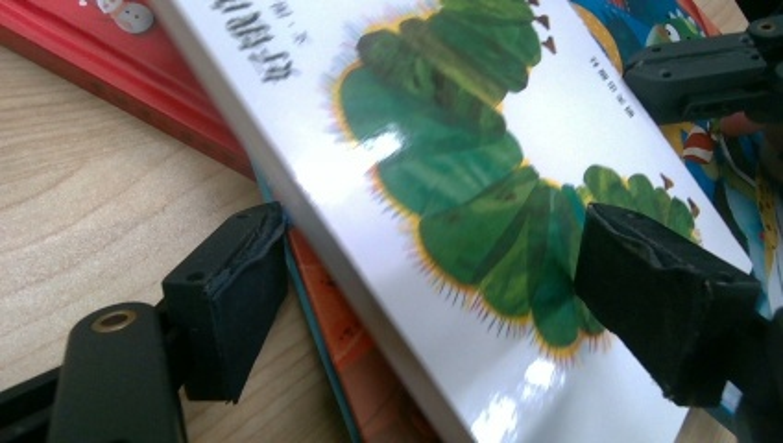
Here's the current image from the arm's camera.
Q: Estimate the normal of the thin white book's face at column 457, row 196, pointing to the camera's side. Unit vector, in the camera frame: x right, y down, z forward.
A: [0.40, -0.27, -0.87]
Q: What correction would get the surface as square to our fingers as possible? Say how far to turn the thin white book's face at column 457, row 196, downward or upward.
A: turn it 35° downward
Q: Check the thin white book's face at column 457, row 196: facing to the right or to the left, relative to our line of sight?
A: to the right
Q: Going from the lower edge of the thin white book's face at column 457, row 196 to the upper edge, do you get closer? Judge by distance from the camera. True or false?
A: false
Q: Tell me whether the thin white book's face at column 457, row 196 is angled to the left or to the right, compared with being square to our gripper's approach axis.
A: to the right
